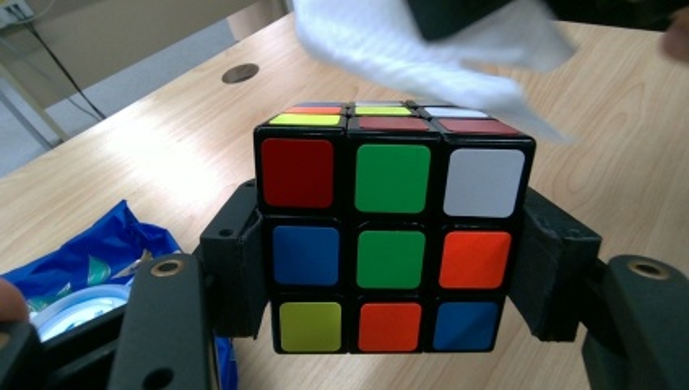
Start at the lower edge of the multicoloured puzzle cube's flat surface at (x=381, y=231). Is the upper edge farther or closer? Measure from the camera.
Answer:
closer
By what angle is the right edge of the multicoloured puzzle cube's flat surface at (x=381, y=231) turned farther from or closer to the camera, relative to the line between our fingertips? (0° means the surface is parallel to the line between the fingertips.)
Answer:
0°
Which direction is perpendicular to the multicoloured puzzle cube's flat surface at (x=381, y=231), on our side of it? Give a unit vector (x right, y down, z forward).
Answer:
(0.00, 0.27, -0.96)
